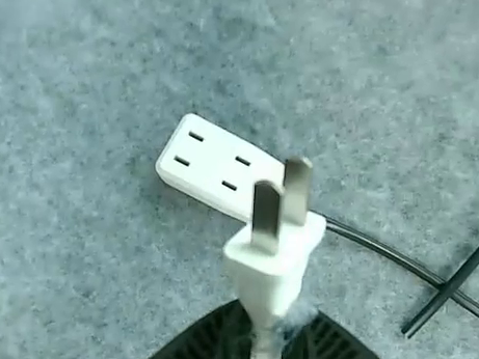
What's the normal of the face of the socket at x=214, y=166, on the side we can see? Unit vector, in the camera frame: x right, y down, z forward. x=0.01, y=-0.26, z=-0.97
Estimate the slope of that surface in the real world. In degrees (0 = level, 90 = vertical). 3 degrees
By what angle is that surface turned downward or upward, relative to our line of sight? upward by 17 degrees
